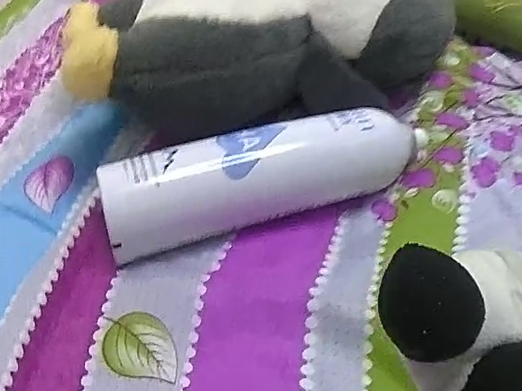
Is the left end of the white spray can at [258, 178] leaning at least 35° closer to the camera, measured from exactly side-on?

nope

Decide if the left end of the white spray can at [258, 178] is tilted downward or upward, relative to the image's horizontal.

down

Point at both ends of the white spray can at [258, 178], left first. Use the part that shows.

[106, 226] and [416, 139]

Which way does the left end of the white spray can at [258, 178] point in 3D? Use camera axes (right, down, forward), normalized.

x=-0.93, y=0.24, z=-0.28

